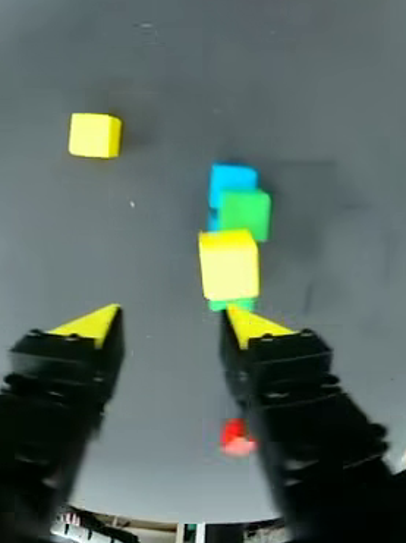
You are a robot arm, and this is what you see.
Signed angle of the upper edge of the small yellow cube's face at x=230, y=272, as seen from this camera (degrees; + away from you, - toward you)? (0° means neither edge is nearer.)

-23

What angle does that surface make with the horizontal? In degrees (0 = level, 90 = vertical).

0°

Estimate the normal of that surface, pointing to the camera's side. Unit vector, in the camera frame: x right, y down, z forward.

[0.00, 0.39, -0.92]

